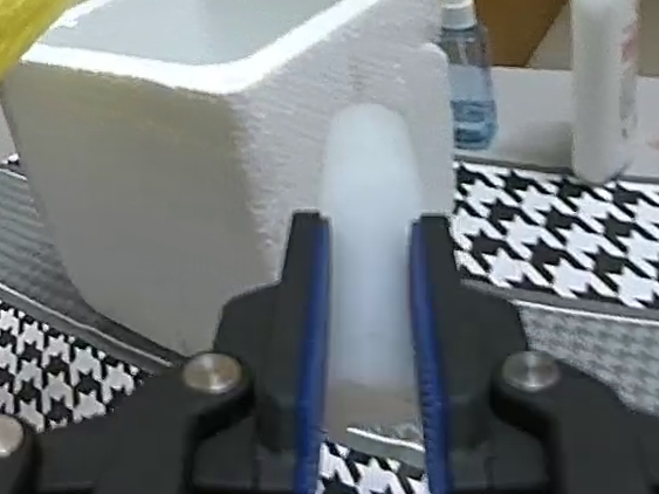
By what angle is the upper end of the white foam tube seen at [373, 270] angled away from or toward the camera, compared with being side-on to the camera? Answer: 40 degrees away from the camera
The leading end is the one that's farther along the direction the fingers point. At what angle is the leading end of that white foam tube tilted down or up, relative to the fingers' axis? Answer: 20 degrees up
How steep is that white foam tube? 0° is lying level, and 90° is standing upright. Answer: 13 degrees
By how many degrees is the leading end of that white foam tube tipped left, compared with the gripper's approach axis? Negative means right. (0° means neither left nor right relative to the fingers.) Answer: 0
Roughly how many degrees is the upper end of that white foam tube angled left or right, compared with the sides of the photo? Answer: 0 degrees
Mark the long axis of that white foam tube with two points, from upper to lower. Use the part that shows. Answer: [372, 103] and [374, 435]
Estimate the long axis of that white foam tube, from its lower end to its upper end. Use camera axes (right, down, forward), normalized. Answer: x=0.04, y=-0.78, z=0.63
